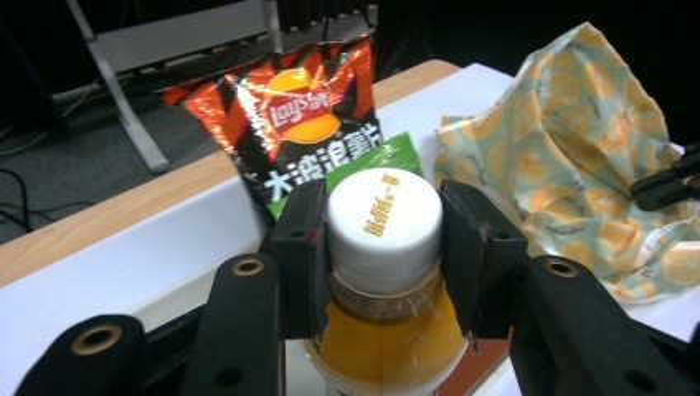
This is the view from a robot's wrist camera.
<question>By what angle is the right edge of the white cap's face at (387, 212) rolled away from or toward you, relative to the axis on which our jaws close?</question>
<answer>1° toward me</answer>
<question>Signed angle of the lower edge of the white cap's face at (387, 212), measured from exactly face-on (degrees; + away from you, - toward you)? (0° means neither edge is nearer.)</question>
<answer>-42</answer>
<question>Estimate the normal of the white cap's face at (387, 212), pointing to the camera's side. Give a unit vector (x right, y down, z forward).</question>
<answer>x=-0.02, y=-0.70, z=-0.71</answer>
